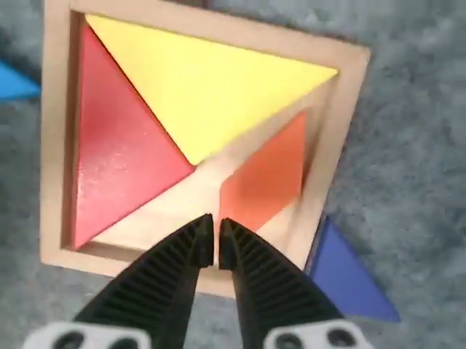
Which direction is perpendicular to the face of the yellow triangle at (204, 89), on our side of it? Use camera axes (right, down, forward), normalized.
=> [-0.03, 0.31, -0.95]
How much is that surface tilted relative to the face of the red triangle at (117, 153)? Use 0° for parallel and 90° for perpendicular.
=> 3°
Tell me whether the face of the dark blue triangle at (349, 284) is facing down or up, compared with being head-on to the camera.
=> down
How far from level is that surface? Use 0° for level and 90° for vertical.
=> 2°
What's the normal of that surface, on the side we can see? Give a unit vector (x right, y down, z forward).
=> [-0.06, 0.34, -0.94]
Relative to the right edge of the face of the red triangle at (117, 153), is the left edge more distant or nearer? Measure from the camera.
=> more distant
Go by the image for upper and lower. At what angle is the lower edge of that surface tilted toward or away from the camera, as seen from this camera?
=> 16° away
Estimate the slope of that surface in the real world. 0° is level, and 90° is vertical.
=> 3°
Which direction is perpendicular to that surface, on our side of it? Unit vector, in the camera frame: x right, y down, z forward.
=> [-0.09, 0.30, -0.95]
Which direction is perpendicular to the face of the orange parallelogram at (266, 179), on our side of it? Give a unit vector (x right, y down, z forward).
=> [-0.12, 0.29, -0.95]
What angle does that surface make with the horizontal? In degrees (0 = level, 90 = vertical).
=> 4°
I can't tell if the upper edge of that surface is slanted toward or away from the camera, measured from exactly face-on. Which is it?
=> toward
